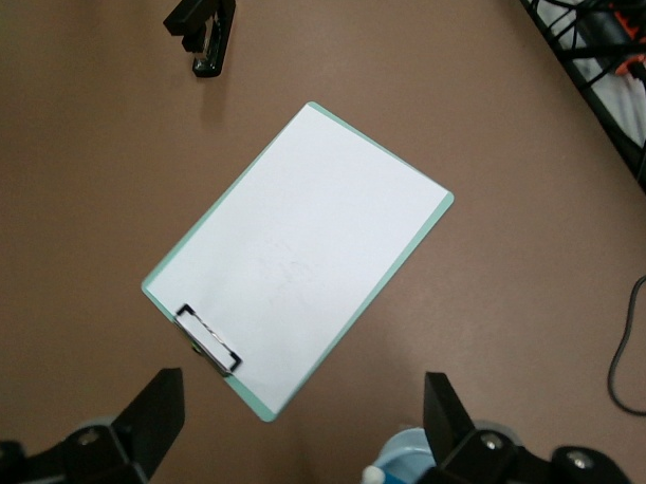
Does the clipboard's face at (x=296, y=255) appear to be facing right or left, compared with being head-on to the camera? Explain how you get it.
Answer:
Normal (right, down, forward): [-0.20, -0.29, -0.94]
Result: Left.
